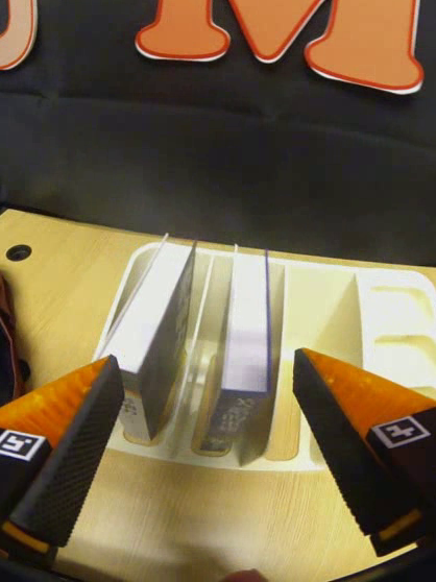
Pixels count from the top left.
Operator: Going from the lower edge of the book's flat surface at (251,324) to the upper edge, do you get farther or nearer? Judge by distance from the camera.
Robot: Farther
